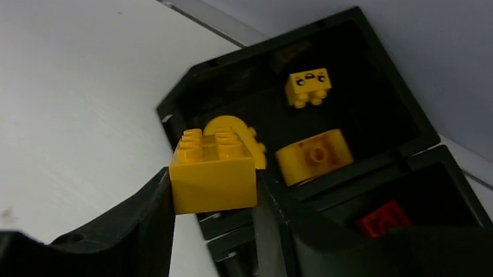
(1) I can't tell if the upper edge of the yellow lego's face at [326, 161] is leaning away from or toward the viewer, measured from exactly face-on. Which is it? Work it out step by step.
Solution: Normal (right, down, forward): (0.06, -0.29, -0.95)
Result: Away from the viewer
